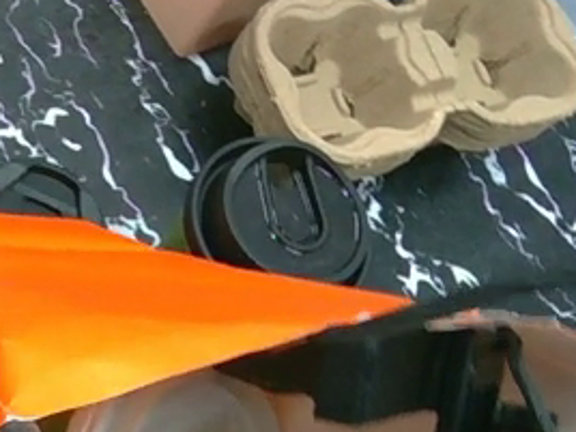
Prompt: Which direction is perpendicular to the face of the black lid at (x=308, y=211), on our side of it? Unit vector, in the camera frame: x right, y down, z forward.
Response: x=0.46, y=-0.39, z=-0.80

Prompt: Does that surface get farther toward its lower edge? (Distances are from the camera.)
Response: Nope.

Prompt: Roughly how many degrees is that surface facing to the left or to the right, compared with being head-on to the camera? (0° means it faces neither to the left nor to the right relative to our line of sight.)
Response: Right by 31°.

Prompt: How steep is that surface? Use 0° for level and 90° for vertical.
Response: 3°.

